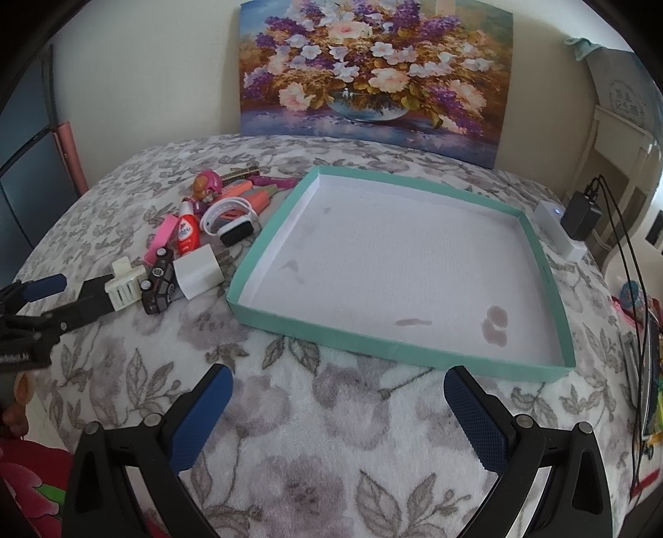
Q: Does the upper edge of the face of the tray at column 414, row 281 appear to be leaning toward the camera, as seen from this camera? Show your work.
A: Normal (right, down, forward): (-0.02, -0.67, -0.74)
Result: no
